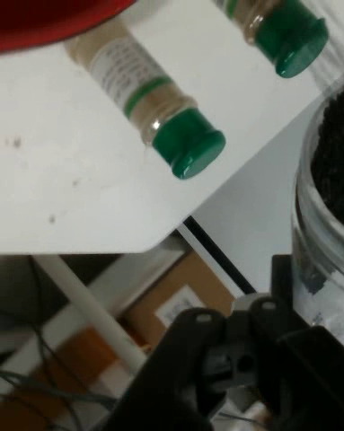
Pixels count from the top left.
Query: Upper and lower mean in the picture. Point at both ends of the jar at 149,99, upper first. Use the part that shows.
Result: 86,25 and 207,165
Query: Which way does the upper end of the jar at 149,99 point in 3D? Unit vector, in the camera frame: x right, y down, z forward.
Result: [-0.61, -0.75, 0.26]
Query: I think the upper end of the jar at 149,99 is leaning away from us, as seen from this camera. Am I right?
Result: Yep.
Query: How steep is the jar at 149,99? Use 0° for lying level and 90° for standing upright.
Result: 89°.
